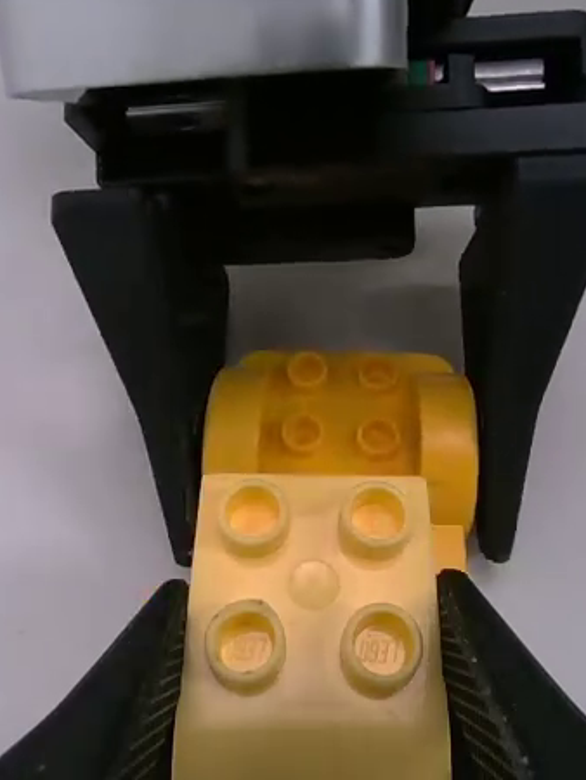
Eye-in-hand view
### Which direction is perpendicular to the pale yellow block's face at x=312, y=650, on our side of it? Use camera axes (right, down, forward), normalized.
x=-0.06, y=-0.53, z=-0.85

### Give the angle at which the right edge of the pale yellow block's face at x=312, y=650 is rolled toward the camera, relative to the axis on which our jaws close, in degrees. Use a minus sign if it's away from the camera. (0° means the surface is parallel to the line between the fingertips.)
2

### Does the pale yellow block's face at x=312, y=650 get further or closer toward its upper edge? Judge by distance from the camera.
Further

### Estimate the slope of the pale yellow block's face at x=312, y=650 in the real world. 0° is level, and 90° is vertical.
1 deg

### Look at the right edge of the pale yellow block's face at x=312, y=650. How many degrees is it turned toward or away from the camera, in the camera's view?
Toward by 2 deg

